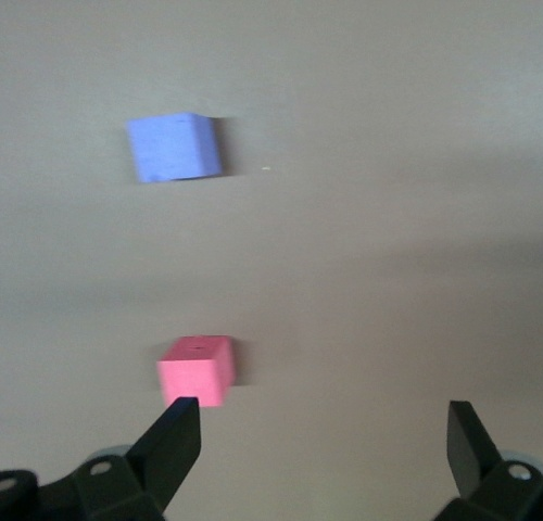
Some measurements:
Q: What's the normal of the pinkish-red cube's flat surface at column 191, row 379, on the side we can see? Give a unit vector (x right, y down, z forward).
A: [-0.19, 0.25, -0.95]
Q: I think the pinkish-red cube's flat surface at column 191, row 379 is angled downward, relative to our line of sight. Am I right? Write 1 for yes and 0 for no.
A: 1
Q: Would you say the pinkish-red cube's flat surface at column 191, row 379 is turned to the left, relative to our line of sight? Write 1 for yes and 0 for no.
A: 1
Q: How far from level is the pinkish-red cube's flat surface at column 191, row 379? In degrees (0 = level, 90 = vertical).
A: 1°.
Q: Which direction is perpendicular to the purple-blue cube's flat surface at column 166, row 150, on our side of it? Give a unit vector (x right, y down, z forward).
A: [-0.17, 0.28, -0.94]
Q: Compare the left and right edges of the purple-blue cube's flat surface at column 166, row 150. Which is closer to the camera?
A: The right edge.
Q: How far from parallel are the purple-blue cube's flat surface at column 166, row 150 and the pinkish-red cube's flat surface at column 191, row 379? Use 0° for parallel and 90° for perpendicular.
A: 2°.
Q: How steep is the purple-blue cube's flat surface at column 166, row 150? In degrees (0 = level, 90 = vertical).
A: 1°.
